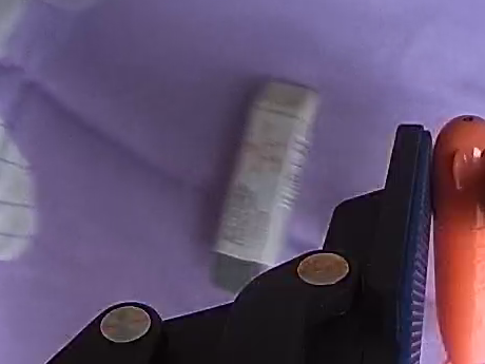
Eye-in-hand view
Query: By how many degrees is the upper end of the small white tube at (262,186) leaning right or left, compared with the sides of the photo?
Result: 15° right.
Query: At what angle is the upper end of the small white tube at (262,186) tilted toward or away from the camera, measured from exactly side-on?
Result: 3° away.
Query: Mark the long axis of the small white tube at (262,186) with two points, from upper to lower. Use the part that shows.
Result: (292,81) and (235,291)
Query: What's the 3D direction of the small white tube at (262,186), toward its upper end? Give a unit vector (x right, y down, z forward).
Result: (0.28, -0.96, 0.04)
